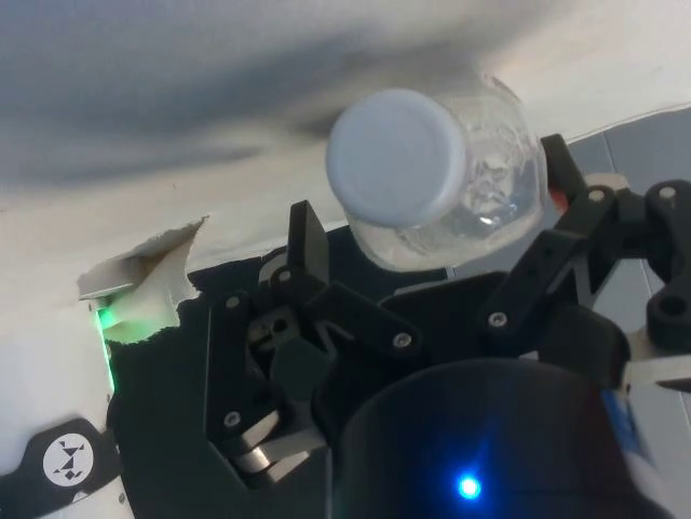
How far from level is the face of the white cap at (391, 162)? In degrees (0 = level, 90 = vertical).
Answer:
88 deg
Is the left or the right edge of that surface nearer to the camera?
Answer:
the right edge
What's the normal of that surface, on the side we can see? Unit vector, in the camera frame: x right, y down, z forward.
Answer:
[-0.27, 0.11, -0.96]
